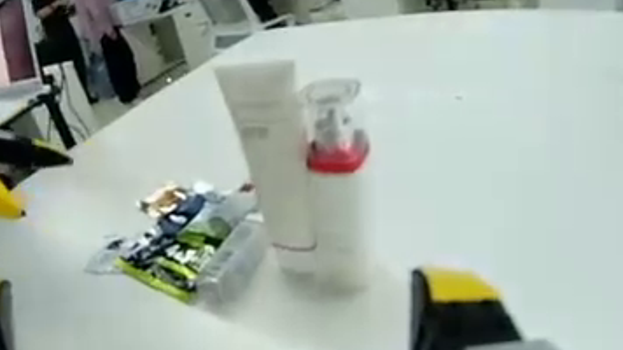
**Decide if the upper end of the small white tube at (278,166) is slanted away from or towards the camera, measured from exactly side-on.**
towards the camera

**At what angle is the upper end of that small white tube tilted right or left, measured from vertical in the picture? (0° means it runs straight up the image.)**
left by 11 deg

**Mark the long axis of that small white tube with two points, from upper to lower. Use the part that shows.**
(255,58) and (297,274)

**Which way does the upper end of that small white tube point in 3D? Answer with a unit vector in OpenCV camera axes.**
x=-0.13, y=-0.84, z=-0.53

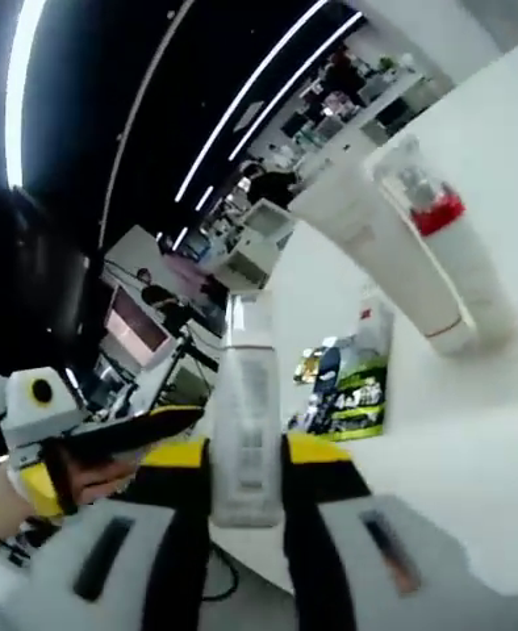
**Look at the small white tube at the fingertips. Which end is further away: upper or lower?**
the upper end

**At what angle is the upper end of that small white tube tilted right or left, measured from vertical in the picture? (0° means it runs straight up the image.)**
right by 1 deg

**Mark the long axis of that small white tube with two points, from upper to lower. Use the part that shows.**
(249,292) and (244,527)

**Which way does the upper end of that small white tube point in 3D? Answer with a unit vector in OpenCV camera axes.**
x=-0.01, y=-0.79, z=0.62

